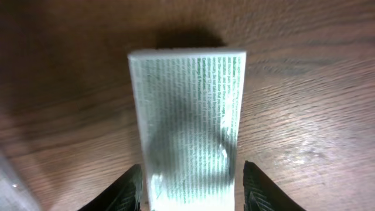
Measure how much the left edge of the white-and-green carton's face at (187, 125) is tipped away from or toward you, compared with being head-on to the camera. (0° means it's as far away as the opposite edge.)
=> 2 degrees toward.
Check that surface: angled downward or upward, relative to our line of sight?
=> Down.
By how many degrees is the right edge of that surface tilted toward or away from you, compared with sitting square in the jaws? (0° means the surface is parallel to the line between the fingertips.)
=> 1 degree away.
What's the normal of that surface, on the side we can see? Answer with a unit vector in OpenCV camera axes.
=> [0.02, 0.32, -0.95]
